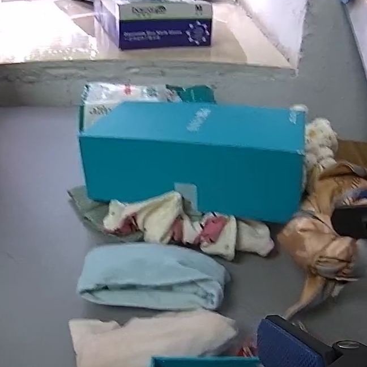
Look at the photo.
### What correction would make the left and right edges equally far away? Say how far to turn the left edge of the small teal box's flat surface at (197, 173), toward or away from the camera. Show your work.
Normal (right, down, forward): (-0.26, 0.44, -0.86)
Result: Turn it 15 degrees toward the camera

